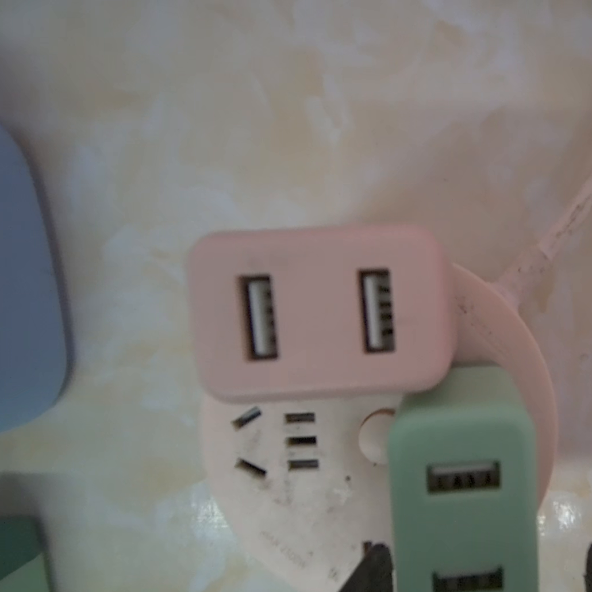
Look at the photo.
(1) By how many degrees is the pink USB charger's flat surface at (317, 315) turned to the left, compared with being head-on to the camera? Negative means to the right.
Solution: 19
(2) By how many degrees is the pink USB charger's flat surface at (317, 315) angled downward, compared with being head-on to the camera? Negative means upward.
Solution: 3
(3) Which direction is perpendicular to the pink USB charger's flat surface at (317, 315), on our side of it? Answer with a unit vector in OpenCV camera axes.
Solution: x=-0.37, y=0.00, z=-0.93
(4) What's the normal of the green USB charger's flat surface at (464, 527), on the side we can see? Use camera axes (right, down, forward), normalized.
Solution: x=-0.38, y=0.01, z=-0.92
